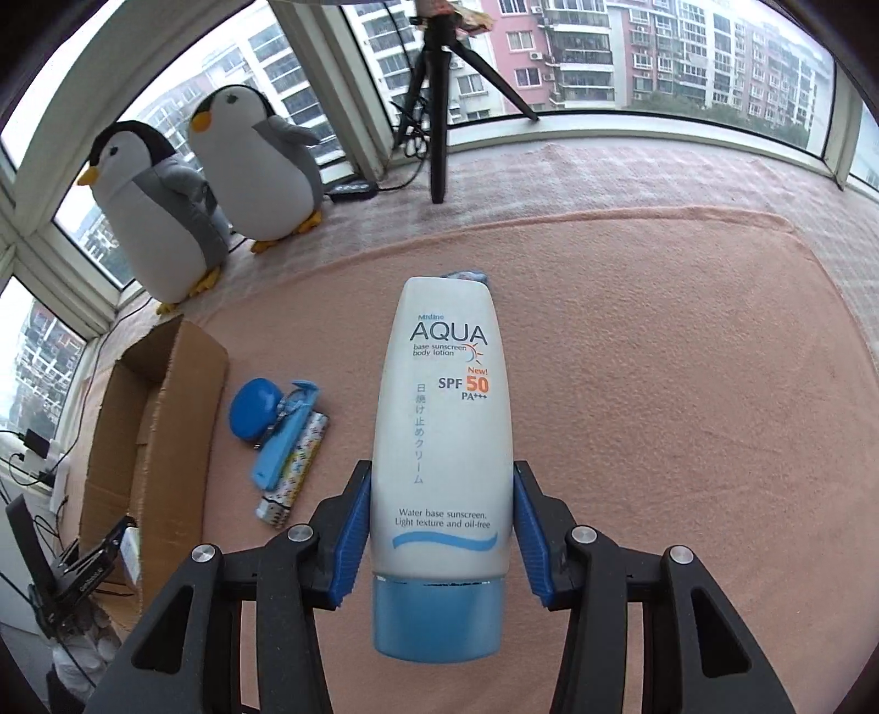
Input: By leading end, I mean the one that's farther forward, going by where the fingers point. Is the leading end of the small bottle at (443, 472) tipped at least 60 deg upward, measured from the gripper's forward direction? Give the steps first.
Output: Ends: upper (451, 278); lower (434, 662)
Axis, lower to upper (right, down, forward): (0.05, -0.88, 0.48)
Fingers: (0.00, -0.19, 0.98)
Result: No.
